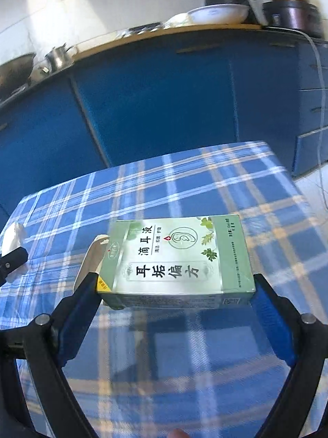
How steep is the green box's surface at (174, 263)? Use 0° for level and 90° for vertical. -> 10°
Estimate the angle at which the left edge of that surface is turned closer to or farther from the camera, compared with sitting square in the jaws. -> 4° farther
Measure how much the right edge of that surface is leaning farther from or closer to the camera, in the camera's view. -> 5° closer
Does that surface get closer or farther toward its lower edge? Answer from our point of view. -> Closer
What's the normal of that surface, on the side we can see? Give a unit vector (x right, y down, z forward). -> (-0.11, -0.69, -0.72)
